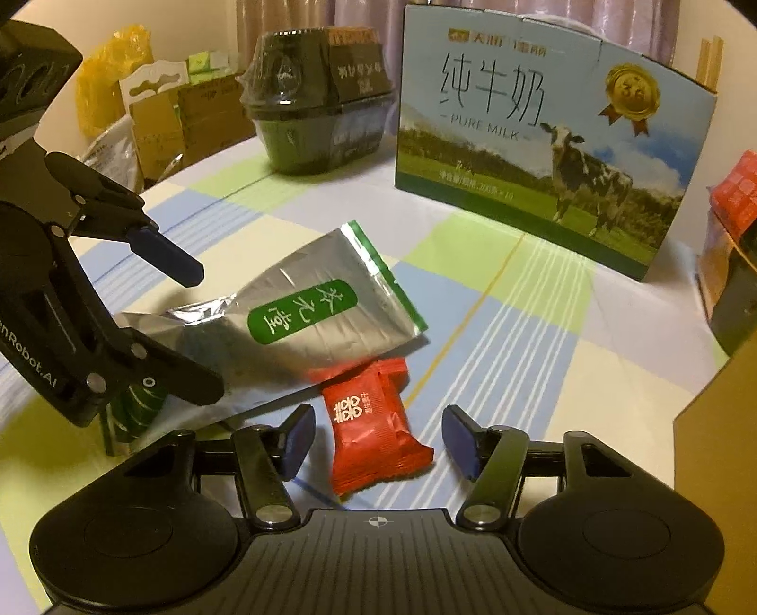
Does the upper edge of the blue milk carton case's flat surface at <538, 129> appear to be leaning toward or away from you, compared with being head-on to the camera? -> Toward
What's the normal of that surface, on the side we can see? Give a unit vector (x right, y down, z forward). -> [-0.51, 0.59, -0.63]
